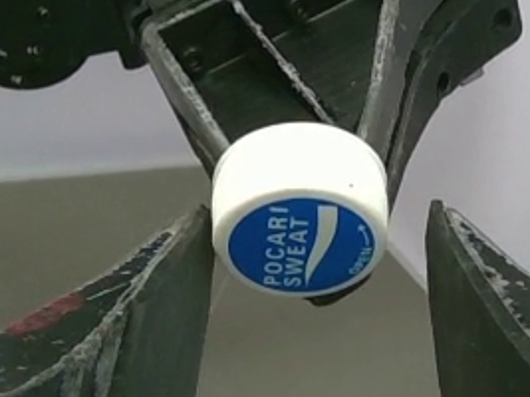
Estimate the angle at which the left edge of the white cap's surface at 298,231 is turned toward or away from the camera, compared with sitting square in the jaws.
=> 4 degrees toward
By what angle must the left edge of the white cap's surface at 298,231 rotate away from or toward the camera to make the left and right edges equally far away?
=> turn it 3 degrees away from the camera
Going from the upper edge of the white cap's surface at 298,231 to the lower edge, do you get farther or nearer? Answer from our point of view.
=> farther
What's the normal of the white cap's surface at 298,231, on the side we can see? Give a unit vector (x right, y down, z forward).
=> [0.00, 0.75, -0.66]
